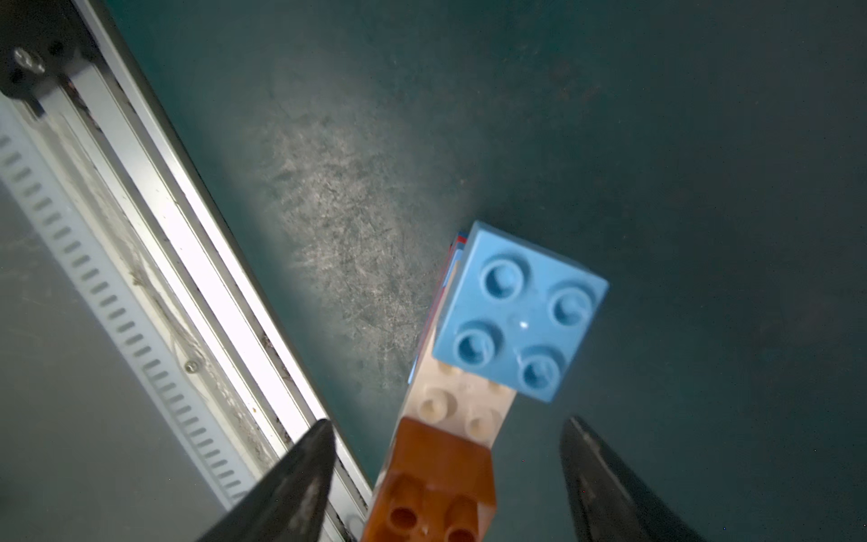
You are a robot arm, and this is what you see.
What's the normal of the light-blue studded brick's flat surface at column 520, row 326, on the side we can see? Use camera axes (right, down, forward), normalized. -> (-0.07, 0.21, -0.98)
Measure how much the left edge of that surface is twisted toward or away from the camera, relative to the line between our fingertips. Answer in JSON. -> {"direction": "away", "degrees": 3}
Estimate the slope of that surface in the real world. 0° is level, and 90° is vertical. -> 0°
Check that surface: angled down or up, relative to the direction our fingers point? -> Up
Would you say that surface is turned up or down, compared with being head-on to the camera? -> Down
